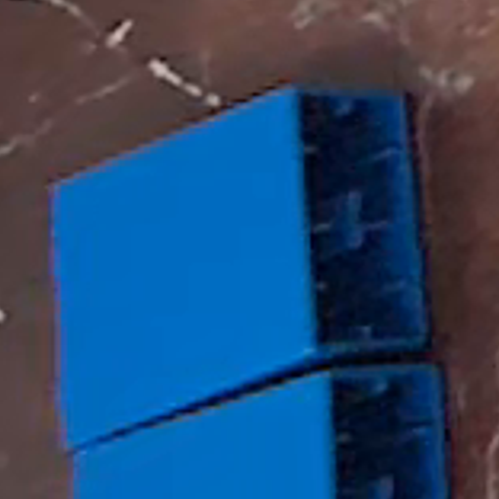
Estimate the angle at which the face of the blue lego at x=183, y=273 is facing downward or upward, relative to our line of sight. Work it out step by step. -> Normal (right, down, forward): x=-0.79, y=-0.04, z=-0.62
Result: 3 deg upward
